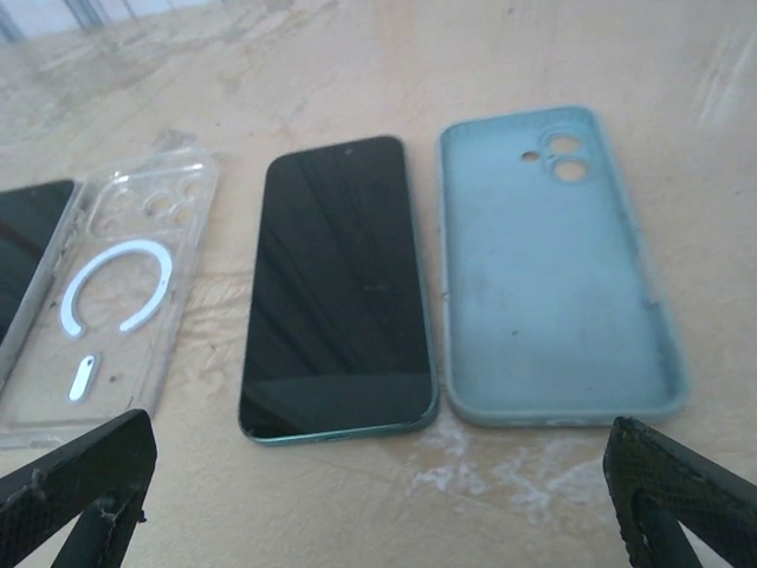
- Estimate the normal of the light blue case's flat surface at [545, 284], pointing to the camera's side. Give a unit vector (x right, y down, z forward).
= (-0.17, -0.57, -0.80)
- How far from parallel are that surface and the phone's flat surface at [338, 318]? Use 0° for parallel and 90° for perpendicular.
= 4 deg
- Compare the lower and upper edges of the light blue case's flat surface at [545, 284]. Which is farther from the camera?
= the upper edge
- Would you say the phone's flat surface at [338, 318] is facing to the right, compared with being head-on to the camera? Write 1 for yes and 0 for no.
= 0
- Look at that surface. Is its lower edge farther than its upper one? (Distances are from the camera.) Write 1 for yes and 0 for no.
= 0
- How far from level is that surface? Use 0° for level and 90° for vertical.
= 4 deg
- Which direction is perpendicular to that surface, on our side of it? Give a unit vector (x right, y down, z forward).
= (-0.20, -0.52, -0.83)
